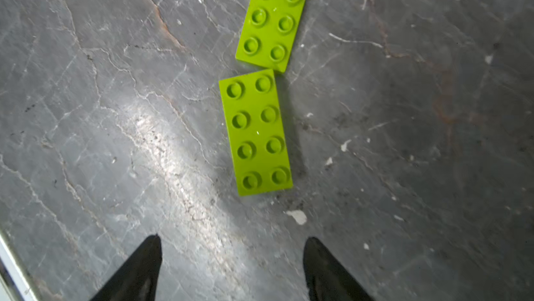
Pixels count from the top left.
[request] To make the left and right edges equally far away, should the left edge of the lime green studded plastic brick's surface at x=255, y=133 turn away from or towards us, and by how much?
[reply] turn it 1° away from us
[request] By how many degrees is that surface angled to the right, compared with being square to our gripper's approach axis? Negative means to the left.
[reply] -6
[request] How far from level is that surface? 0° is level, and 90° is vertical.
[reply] 1°
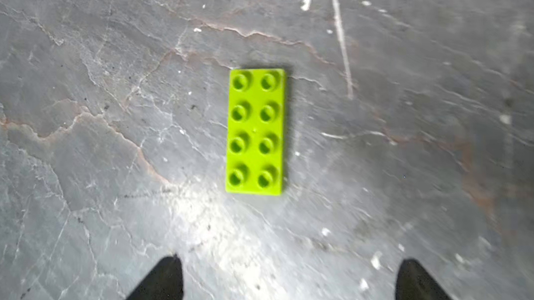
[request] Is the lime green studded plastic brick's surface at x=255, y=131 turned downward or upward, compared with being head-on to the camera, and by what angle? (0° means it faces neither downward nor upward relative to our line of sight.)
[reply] 0°
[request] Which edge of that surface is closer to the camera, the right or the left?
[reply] the right edge
